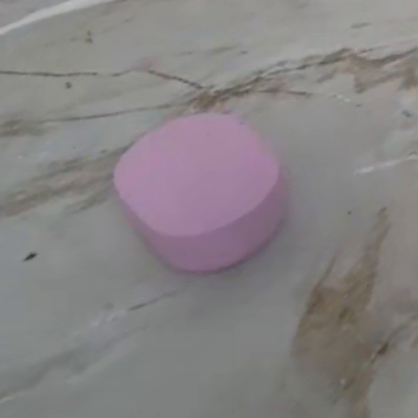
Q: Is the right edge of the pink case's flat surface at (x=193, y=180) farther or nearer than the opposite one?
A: Nearer.
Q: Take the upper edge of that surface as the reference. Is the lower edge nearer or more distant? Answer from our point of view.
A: Nearer.
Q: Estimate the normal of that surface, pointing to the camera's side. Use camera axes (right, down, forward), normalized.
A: (-0.27, -0.63, -0.73)
